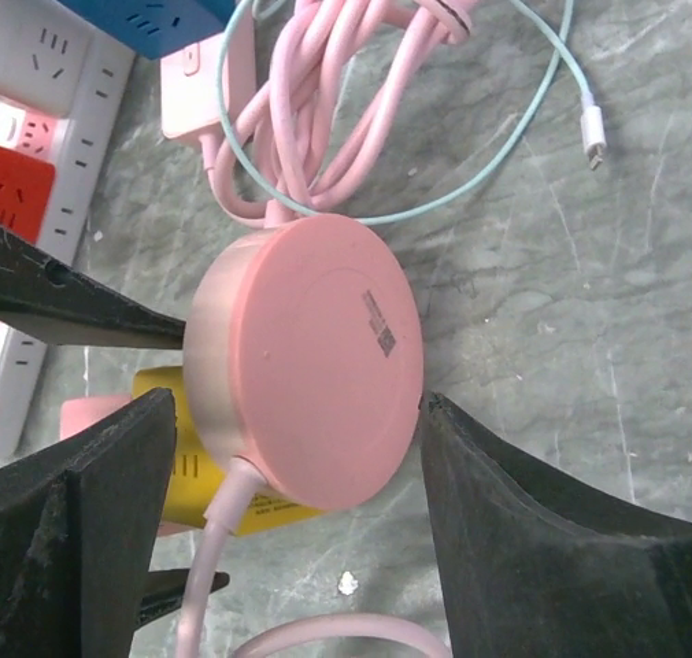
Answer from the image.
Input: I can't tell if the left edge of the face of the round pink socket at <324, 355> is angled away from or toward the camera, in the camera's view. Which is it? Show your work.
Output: Normal (right, down, forward): [0.71, -0.04, -0.70]
Result: Toward the camera
